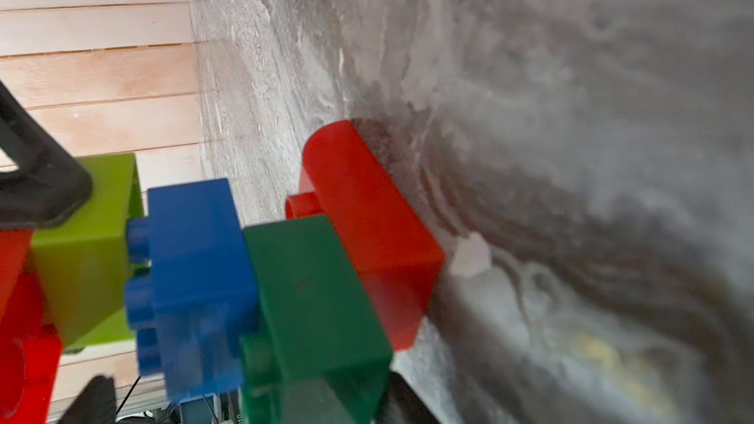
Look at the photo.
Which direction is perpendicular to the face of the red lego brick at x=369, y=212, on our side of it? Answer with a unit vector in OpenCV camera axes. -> (0.16, -0.71, -0.69)
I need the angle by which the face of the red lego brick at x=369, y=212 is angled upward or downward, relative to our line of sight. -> Upward by 45 deg.
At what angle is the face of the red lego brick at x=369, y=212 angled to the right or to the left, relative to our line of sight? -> To the right by 12 deg.
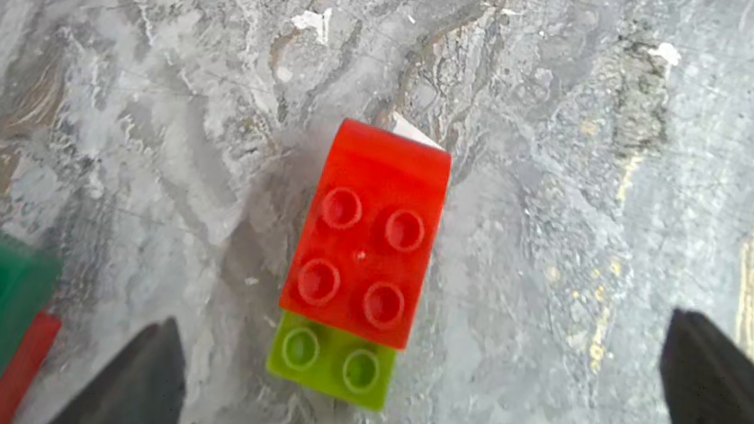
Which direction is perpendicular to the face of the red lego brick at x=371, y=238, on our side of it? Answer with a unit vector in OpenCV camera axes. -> (0.05, -0.12, -0.99)
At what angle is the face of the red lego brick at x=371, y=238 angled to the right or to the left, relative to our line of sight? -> To the right by 2 deg.
